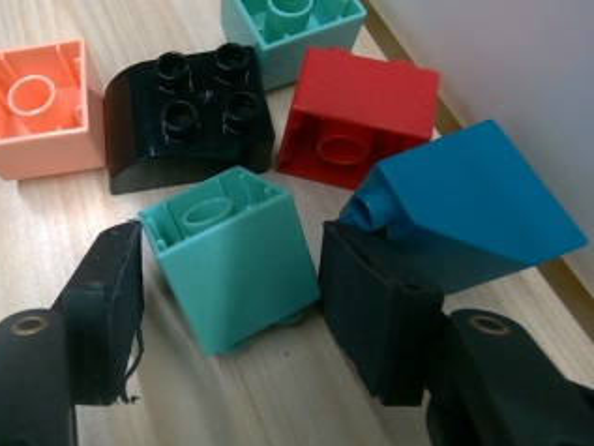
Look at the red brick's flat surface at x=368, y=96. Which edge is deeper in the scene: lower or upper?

Upper.

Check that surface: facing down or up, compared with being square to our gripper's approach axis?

Up.

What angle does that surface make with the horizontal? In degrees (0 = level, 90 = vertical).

1°.

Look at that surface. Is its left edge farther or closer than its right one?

Closer.

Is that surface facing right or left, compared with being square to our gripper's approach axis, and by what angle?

4° left.

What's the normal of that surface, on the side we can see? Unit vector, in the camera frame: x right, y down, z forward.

(0.18, -0.34, -0.92)

